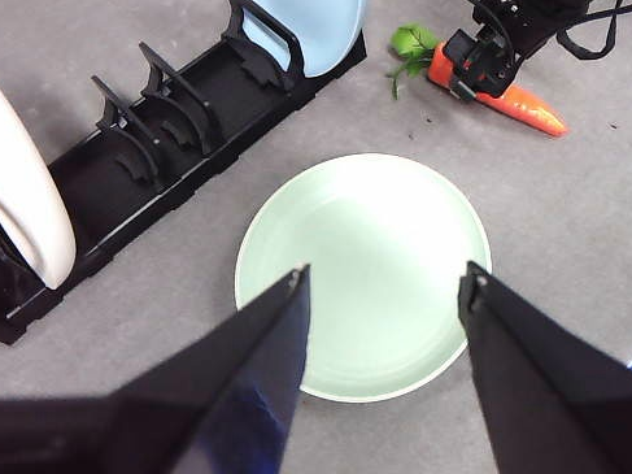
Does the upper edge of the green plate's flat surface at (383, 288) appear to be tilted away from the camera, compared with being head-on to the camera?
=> Yep
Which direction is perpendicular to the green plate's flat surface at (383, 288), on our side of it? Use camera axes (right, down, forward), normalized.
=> (-0.20, -0.39, -0.90)
